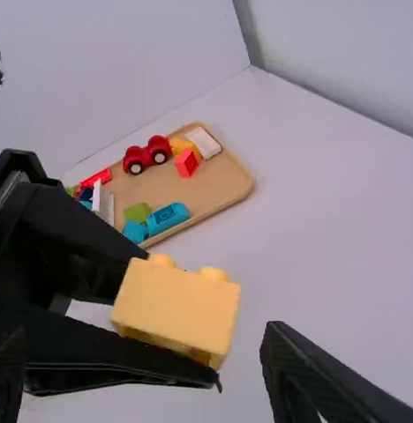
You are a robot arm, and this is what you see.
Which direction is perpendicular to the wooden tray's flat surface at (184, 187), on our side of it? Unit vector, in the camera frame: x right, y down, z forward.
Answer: (-0.33, -0.70, -0.63)
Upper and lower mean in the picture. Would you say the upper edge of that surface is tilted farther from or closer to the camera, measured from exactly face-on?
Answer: Farther.
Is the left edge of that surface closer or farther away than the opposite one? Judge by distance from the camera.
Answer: Farther away.
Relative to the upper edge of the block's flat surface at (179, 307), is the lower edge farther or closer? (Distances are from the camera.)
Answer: Closer.
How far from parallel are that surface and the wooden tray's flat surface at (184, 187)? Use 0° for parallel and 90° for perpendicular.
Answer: 26°.
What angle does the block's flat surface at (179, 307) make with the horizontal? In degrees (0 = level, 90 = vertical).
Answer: 25°.
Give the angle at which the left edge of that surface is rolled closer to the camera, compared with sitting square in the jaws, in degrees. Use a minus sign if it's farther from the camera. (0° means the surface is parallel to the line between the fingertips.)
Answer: -7
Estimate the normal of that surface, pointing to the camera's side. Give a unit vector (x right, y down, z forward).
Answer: (0.02, -0.53, -0.85)
